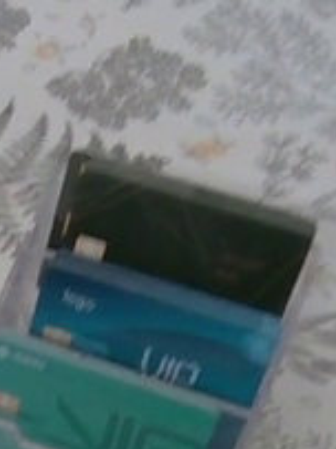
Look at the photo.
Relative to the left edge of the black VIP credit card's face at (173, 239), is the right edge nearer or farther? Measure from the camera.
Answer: Nearer
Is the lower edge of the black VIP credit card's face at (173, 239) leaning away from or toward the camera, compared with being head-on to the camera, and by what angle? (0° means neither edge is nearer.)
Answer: Away by 7°
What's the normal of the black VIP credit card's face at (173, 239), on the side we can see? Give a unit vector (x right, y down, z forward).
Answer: (-0.16, 0.10, -0.98)
